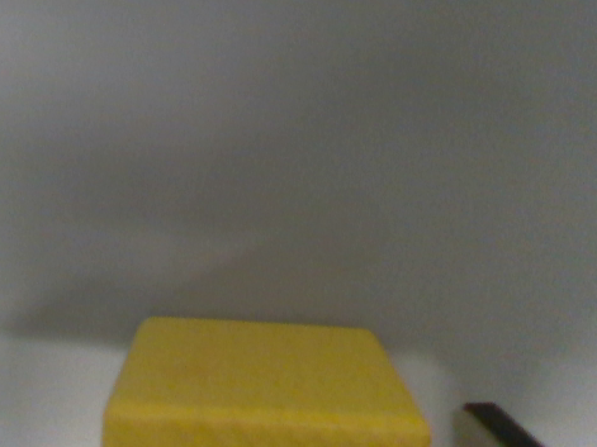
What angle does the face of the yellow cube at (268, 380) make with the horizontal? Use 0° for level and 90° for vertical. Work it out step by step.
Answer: Normal (right, down, forward): (0.03, -0.99, -0.16)
Up: (0.08, 0.16, -0.98)
Result: 90°
